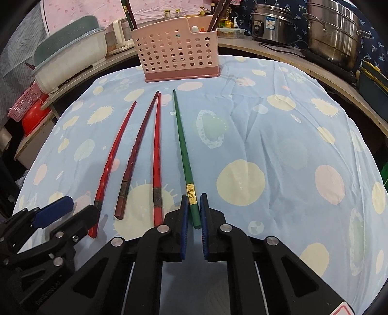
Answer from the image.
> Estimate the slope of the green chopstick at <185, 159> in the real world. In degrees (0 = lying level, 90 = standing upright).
2 degrees.
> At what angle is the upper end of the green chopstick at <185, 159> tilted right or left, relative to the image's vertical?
Left by 10 degrees.
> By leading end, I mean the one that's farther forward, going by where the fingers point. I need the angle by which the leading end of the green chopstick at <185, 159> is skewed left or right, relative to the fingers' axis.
Left by 12 degrees.
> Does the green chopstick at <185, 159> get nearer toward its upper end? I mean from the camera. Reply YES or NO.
NO
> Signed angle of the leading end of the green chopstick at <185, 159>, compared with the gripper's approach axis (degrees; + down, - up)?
-36
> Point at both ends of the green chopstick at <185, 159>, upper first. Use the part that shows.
<174, 89> and <198, 229>
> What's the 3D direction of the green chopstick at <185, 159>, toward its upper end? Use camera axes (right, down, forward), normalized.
x=-0.17, y=-0.74, z=0.65
